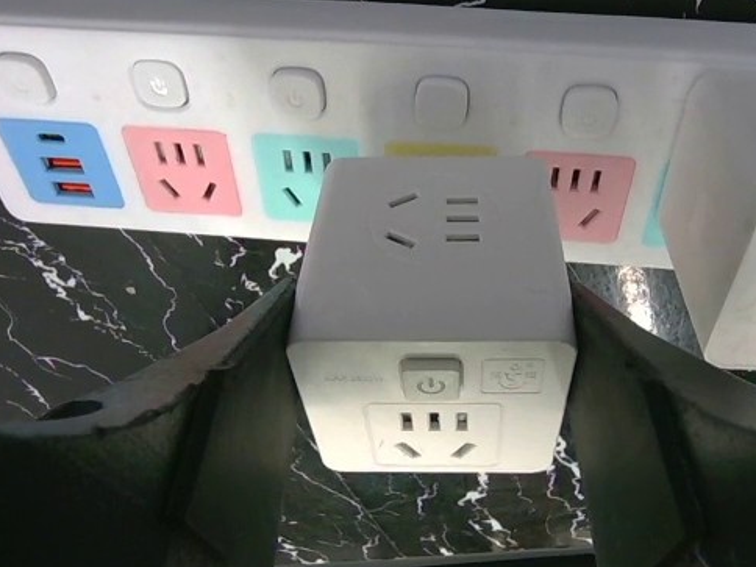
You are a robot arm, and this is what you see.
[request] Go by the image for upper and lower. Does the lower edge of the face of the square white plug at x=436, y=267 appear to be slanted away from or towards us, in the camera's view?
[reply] Towards.
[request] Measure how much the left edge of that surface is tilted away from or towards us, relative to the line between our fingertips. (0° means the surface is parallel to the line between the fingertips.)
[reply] Away by 2°.
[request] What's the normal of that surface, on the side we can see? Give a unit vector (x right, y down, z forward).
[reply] (-0.12, -0.62, -0.77)
